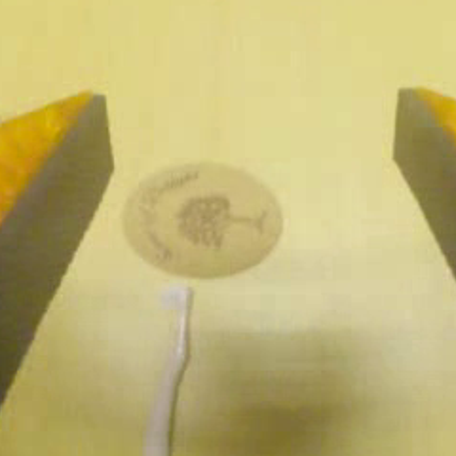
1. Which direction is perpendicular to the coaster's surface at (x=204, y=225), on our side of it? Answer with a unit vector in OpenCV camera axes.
(-0.10, -0.28, -0.96)
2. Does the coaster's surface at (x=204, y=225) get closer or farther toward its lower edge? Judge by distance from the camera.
Closer.
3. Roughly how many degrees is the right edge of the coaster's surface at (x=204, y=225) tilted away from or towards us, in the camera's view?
8 deg towards.
